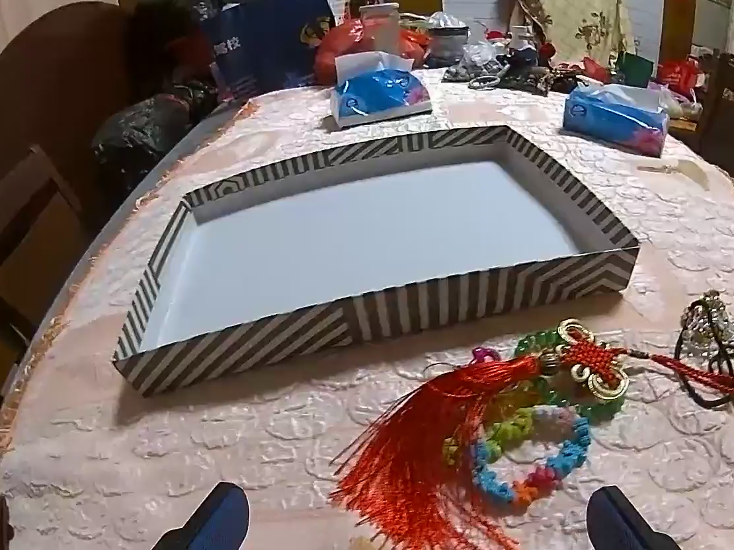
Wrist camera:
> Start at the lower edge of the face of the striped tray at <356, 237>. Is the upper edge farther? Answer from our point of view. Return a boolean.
true
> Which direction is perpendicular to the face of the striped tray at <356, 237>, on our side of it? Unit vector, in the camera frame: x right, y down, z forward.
x=-0.17, y=-0.76, z=-0.62
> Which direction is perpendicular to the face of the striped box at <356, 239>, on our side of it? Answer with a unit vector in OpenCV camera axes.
x=-0.17, y=-0.76, z=-0.63
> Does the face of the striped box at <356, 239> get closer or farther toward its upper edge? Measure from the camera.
farther
